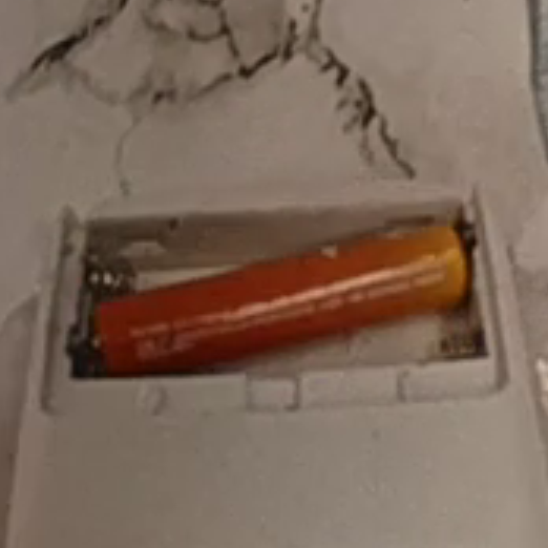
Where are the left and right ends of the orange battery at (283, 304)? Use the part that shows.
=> (99, 348) and (467, 255)
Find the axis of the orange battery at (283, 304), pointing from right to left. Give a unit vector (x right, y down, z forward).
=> [-0.96, 0.24, -0.11]
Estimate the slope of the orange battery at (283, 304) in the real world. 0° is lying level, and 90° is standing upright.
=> 19 degrees.
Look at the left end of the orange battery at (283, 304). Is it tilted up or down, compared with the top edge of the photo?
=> Down.
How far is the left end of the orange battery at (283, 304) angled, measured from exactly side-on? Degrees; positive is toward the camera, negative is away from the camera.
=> 7
